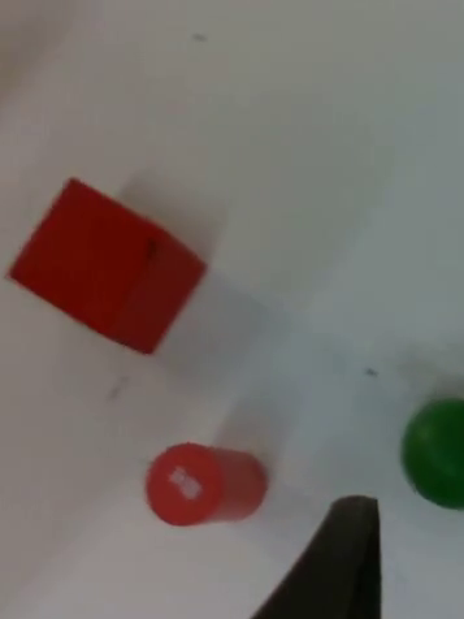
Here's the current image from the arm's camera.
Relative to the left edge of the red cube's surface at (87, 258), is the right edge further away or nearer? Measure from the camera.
nearer
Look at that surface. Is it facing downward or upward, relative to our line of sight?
upward
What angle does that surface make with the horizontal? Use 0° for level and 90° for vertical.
2 degrees
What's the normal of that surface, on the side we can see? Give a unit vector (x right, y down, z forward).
x=-0.28, y=-0.23, z=-0.93
